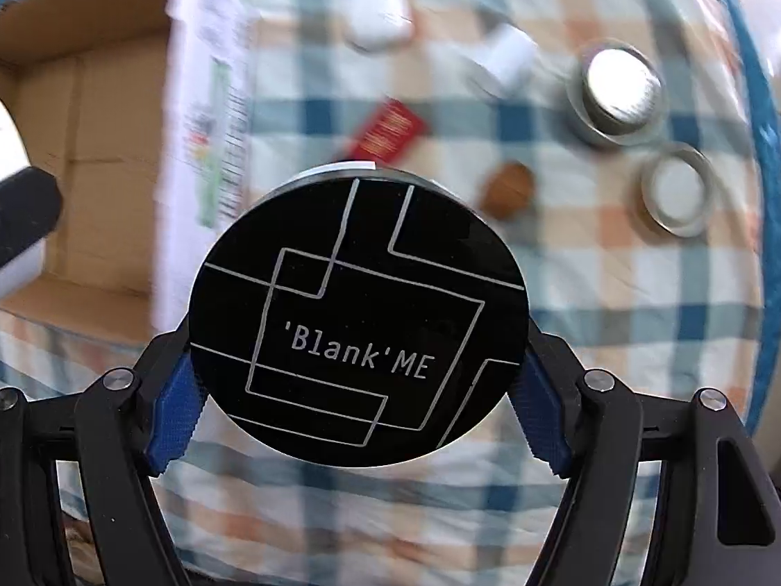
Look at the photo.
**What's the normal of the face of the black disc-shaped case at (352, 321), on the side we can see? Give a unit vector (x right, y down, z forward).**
(0.07, 0.41, -0.91)

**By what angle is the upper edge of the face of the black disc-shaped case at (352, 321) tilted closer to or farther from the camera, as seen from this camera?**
28 degrees closer

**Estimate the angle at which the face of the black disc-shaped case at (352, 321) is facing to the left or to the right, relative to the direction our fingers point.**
0 degrees

